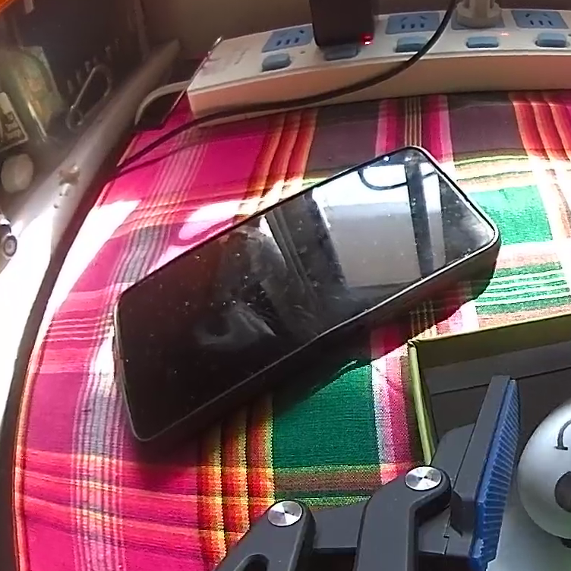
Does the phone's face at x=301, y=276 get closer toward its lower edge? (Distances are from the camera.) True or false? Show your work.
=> Normal (right, down, forward): [-0.32, -0.58, -0.75]
Result: True
